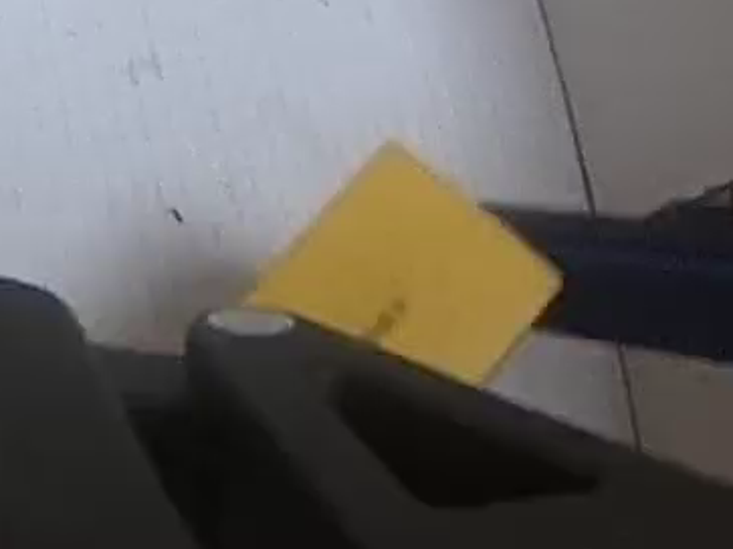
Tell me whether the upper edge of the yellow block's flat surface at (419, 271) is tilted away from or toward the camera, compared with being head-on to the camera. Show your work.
Normal (right, down, forward): x=0.20, y=-0.35, z=-0.91
Result: Away from the camera.
